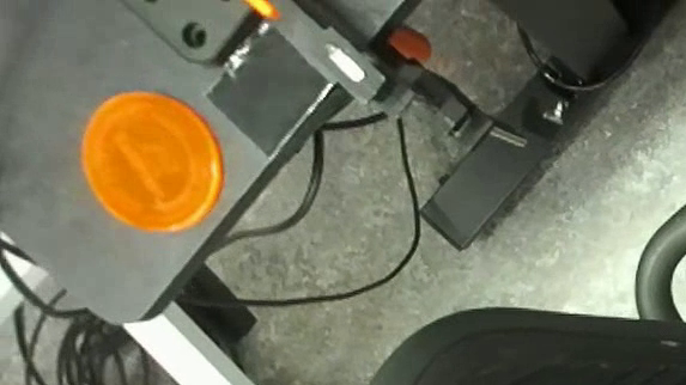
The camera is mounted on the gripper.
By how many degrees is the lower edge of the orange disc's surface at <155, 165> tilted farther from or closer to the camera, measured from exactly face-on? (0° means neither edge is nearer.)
Closer to the camera by 3 deg
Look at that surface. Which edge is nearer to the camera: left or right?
The right edge
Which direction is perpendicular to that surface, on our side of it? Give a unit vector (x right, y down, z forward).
(-0.44, -0.03, -0.90)
